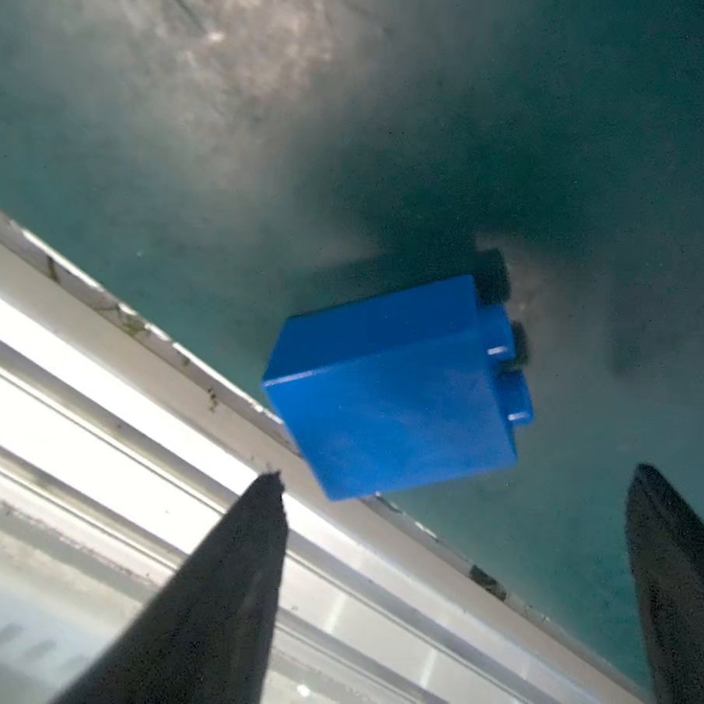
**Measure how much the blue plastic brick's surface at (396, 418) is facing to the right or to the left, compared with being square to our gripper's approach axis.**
1 degree left

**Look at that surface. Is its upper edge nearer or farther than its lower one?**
Nearer

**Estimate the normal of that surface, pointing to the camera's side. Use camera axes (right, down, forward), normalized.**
(-0.14, 0.64, -0.76)

